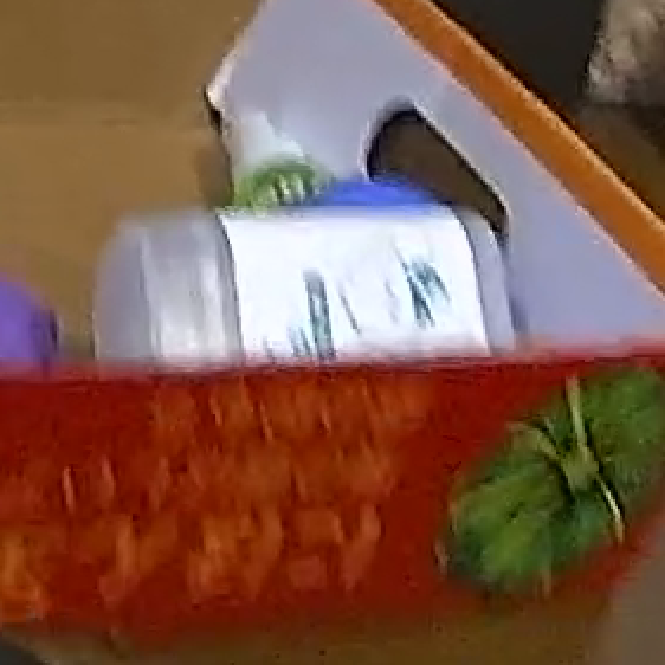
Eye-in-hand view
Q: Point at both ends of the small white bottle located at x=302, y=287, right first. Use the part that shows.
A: x=511, y=281 and x=90, y=292
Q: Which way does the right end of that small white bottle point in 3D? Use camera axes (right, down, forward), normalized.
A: x=0.92, y=-0.02, z=0.39
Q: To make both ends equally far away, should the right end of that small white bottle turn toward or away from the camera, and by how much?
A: Turn it toward the camera by 23°.
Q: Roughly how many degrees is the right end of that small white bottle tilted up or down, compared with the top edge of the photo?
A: Up by 2°.
